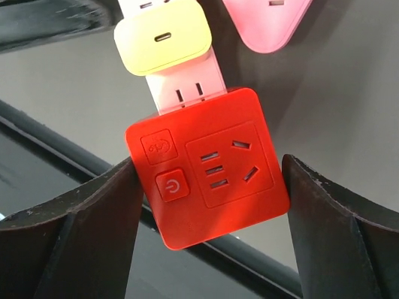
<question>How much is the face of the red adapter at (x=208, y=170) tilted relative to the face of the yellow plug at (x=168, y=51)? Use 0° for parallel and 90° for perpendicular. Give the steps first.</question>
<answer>Normal (right, down, forward): x=-0.06, y=0.16, z=-0.98
Other normal: x=-0.16, y=0.17, z=-0.97
Result: 6 deg</answer>
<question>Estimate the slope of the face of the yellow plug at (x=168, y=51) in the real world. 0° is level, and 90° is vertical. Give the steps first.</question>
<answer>Normal (right, down, forward): x=-0.16, y=0.17, z=-0.97
Up: x=-0.47, y=0.33, z=-0.82
Result: 22 deg</answer>
